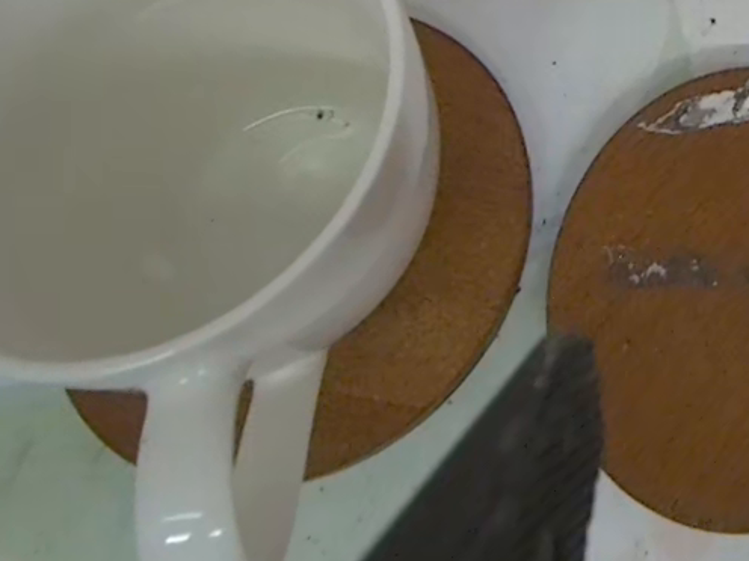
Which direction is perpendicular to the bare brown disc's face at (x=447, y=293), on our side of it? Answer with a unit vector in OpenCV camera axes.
[-0.20, -0.19, -0.96]
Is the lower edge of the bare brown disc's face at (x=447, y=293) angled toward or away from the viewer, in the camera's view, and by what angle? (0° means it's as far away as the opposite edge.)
10° toward the viewer
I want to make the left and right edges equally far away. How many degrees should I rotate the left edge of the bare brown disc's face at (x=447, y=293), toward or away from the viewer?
turn it 9° toward the viewer
